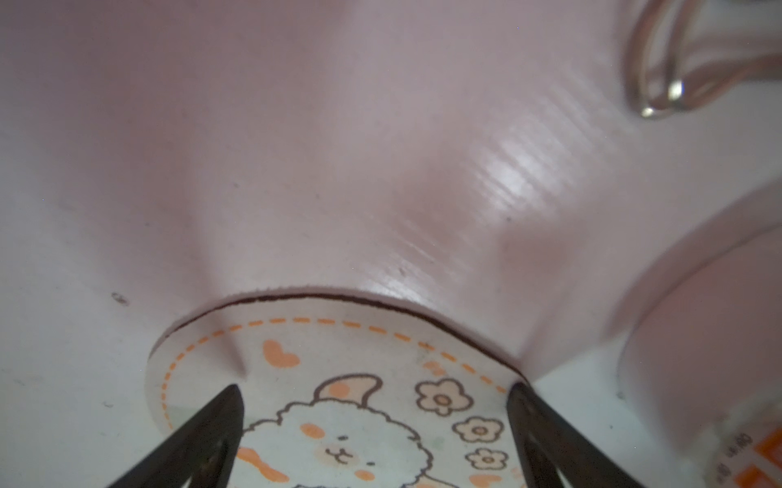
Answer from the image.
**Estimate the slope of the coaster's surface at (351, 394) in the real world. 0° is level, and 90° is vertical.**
0 deg

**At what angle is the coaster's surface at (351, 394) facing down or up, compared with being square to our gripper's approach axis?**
4 deg down

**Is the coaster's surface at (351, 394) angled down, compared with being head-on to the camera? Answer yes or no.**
Yes

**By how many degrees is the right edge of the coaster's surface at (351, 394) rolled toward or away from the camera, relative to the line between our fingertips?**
5 deg toward the camera

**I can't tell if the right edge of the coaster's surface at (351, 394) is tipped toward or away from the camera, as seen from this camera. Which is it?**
Toward the camera

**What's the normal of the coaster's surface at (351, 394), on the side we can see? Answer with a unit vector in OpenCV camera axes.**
[-0.07, 0.50, -0.86]

